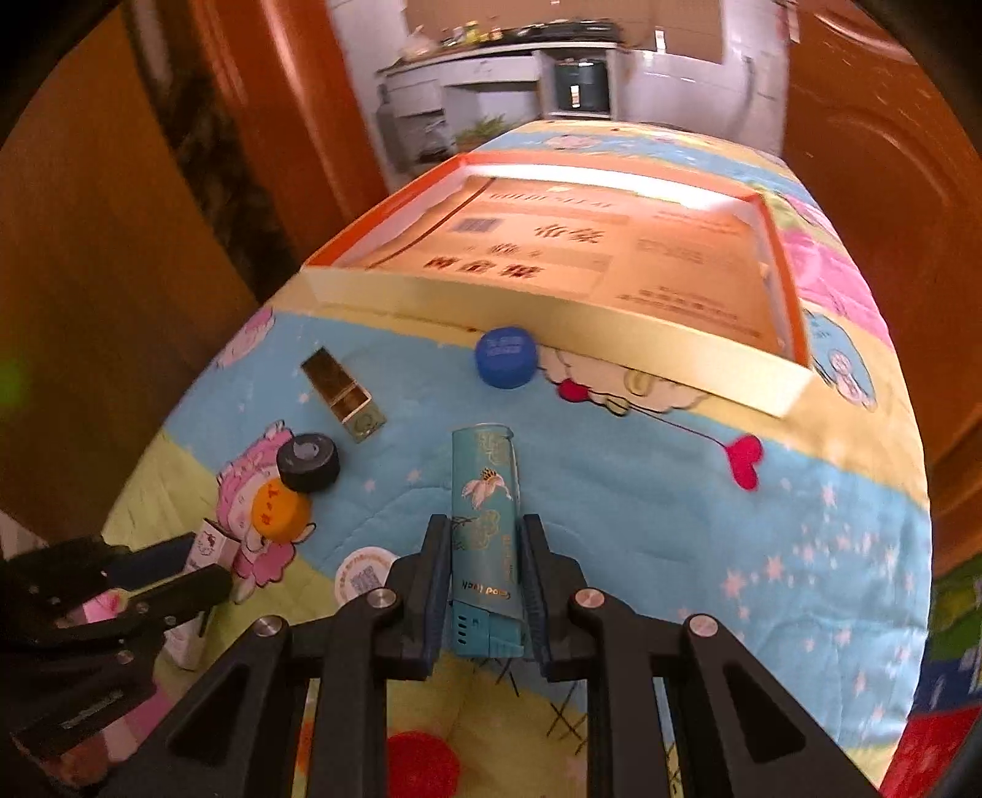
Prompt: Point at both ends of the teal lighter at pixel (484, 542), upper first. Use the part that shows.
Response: (480, 424) and (489, 658)

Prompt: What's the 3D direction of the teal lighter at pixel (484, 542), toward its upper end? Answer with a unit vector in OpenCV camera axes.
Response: x=-0.04, y=-0.83, z=0.56

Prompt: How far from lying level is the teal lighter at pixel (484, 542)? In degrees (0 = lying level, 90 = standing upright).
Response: 4 deg

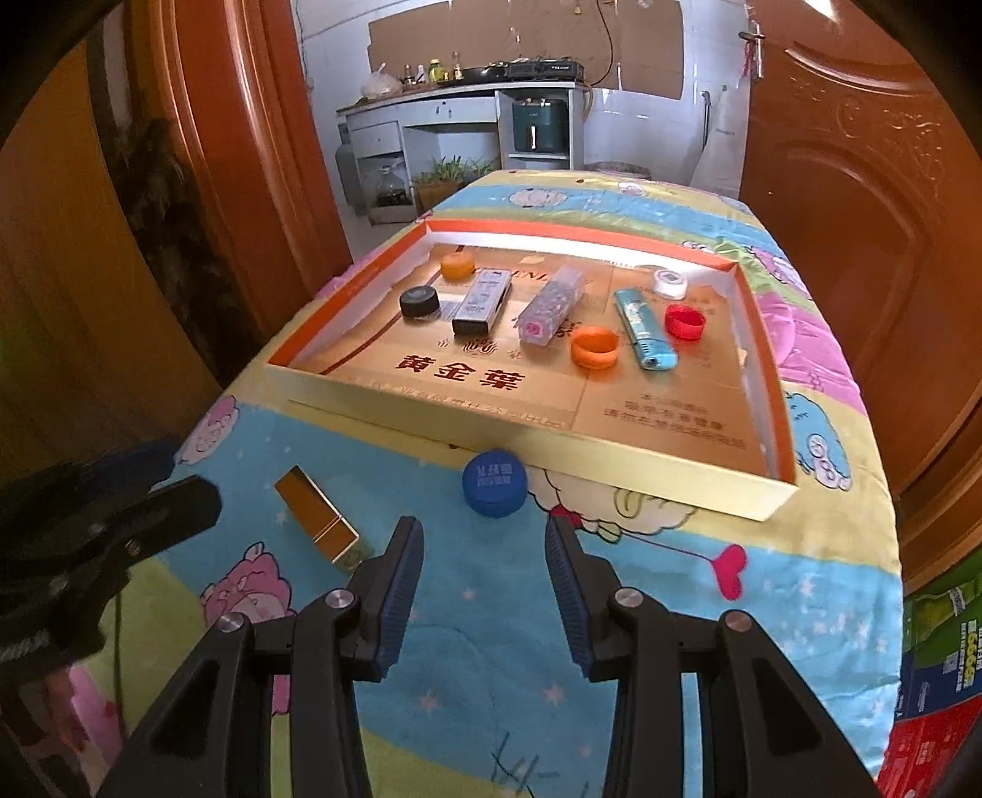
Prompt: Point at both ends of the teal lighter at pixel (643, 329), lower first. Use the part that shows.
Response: (663, 373) and (622, 287)

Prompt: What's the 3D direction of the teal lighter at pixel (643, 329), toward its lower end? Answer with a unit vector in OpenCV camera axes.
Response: x=-0.01, y=0.72, z=-0.69

